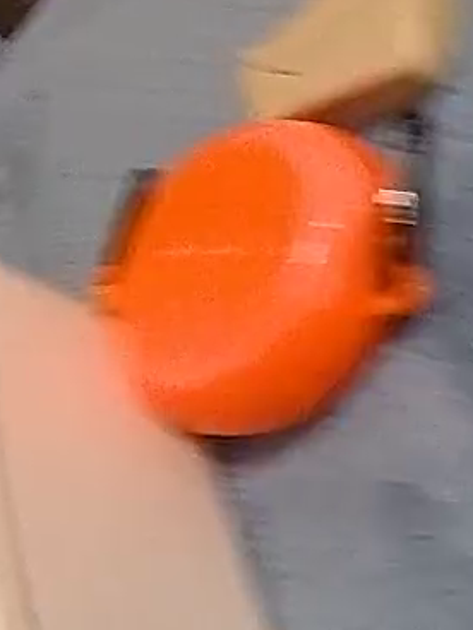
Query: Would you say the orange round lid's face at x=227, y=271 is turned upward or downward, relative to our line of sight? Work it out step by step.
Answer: Normal (right, down, forward): x=-0.58, y=-0.35, z=-0.73
Result: up
